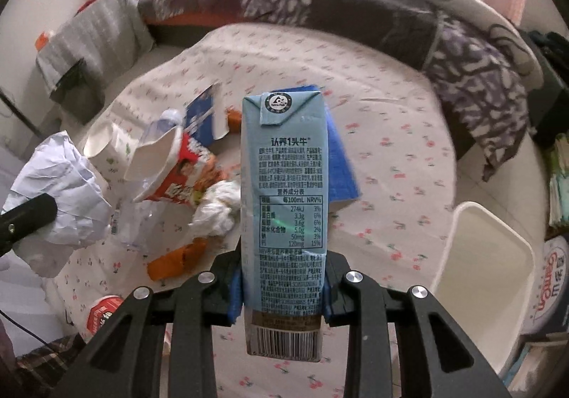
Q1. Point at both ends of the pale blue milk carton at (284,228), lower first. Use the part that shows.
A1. (283,363) and (283,91)

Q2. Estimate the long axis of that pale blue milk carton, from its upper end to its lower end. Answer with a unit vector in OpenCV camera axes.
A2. [0.00, 1.00, 0.00]

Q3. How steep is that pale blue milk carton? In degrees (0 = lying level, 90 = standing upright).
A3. 20°

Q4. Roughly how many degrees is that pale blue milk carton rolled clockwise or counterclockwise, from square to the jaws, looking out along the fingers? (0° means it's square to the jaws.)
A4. 0°

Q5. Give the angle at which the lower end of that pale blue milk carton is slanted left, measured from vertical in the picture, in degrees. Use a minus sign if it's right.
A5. 0

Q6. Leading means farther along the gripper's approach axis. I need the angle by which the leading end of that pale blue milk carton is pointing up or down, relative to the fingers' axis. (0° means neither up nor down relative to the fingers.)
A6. 71° up

